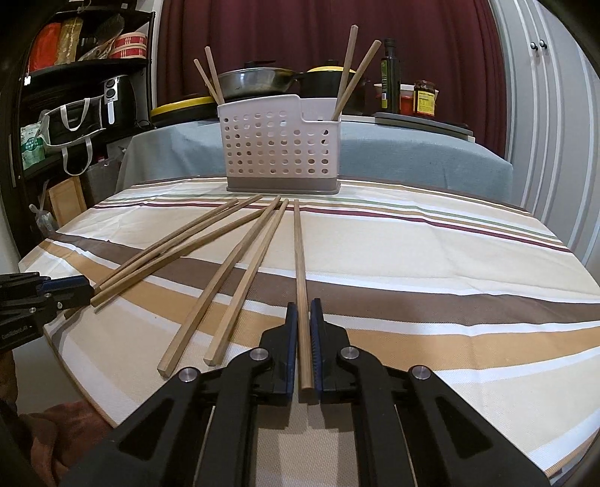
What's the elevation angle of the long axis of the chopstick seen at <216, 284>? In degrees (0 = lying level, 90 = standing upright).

1 degree

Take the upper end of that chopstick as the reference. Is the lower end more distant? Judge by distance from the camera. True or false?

false

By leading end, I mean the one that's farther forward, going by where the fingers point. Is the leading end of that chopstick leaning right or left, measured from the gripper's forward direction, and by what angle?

10 degrees right

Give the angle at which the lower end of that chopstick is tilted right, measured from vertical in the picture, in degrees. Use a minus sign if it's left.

-34

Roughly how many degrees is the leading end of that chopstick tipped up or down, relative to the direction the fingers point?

17 degrees up

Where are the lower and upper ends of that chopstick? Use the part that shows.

<160, 374> and <280, 197>

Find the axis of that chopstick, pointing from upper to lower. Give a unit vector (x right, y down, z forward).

(-0.17, 0.49, -0.86)

